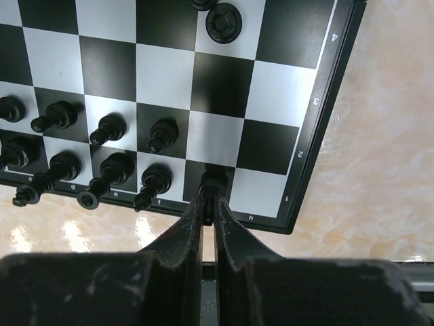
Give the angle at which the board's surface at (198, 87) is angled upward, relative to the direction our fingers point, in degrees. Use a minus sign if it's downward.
23

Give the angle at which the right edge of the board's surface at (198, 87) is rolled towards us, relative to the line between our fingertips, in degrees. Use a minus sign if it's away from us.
7

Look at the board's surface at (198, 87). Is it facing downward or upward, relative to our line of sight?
Downward

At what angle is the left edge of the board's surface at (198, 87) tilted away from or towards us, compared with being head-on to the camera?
10 deg away from us

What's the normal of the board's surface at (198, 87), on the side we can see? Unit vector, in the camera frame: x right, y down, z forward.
x=-0.11, y=0.44, z=-0.89

